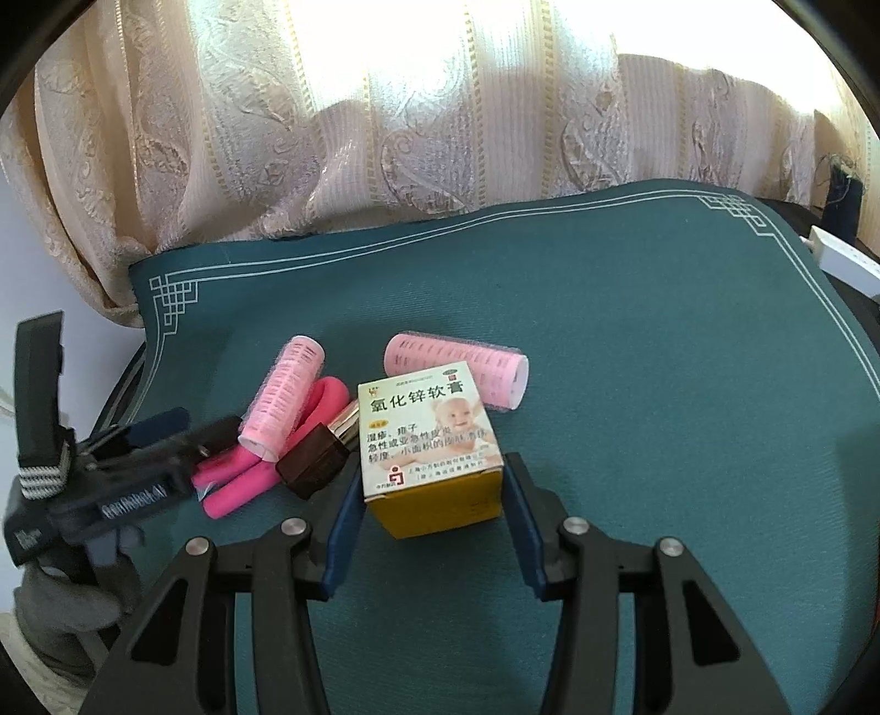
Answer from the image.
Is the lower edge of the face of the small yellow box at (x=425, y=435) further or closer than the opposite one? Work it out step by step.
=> Normal (right, down, forward): [-0.16, -0.72, -0.68]
Result: Closer
